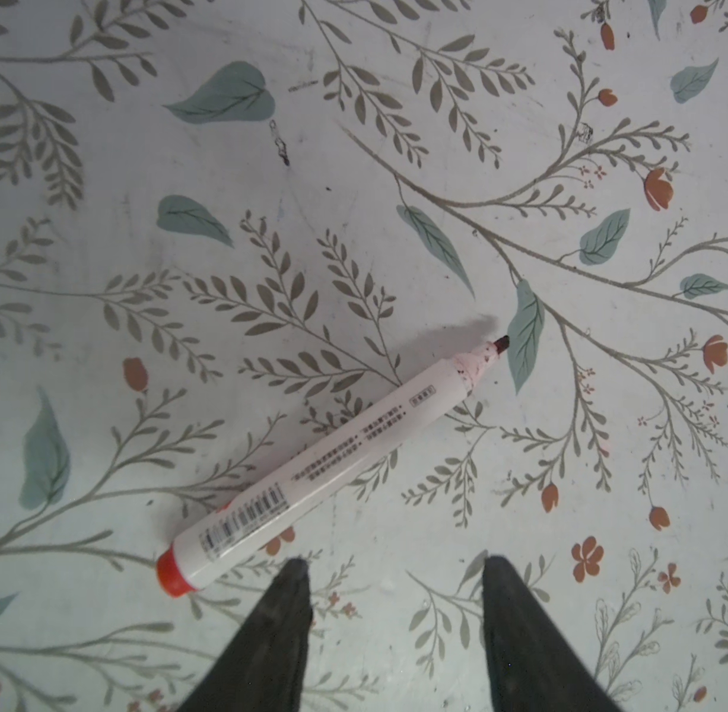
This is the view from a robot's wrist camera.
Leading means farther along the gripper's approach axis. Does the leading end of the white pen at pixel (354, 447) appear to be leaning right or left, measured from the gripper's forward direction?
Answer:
Right
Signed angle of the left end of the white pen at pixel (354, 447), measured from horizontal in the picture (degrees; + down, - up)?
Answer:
35
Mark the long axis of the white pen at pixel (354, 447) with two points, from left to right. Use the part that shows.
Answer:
(158, 582) and (511, 338)
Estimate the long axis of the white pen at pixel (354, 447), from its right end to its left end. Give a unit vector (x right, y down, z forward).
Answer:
[-0.85, 0.51, -0.14]
